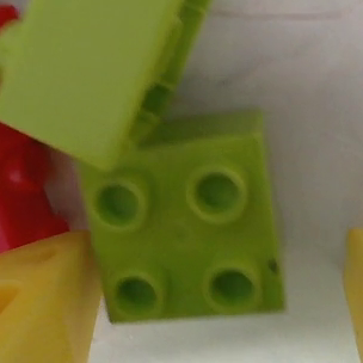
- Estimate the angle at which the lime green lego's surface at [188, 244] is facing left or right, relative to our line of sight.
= Left by 9°
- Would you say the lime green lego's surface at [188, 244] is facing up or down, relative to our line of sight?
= Down
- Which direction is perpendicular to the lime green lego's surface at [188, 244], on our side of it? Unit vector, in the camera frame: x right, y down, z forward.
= x=-0.16, y=0.38, z=-0.91
